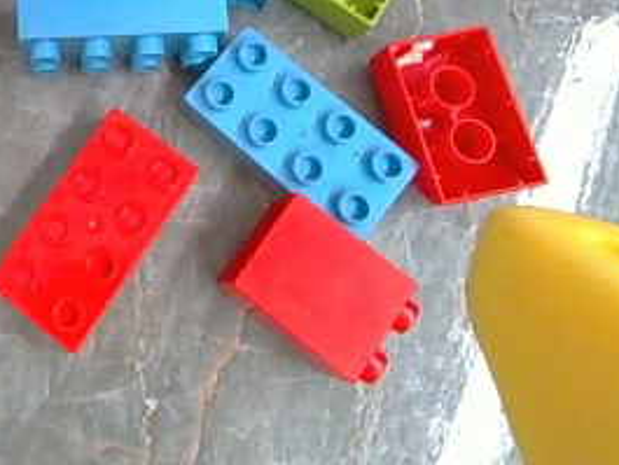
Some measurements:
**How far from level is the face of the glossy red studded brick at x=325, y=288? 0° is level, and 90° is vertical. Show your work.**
Normal (right, down, forward): (0.24, -0.07, -0.97)
Up: (0.22, -0.07, -0.97)
Result: 1 degree

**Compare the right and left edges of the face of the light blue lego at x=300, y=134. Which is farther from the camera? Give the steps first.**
Normal (right, down, forward): (0.23, -0.06, -0.97)
Result: the right edge

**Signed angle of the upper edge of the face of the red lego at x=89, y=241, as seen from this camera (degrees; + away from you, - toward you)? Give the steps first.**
Normal (right, down, forward): (0.23, -0.06, -0.97)
Result: 2

